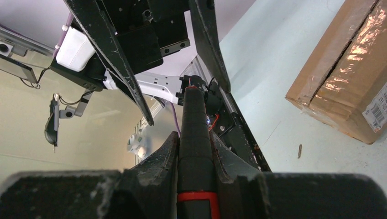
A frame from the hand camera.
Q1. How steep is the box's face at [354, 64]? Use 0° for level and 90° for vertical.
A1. 3°

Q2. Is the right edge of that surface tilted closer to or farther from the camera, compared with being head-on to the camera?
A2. Closer to the camera

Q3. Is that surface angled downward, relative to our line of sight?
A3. No

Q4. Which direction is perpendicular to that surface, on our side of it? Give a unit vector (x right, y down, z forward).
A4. x=-0.79, y=-0.33, z=-0.51

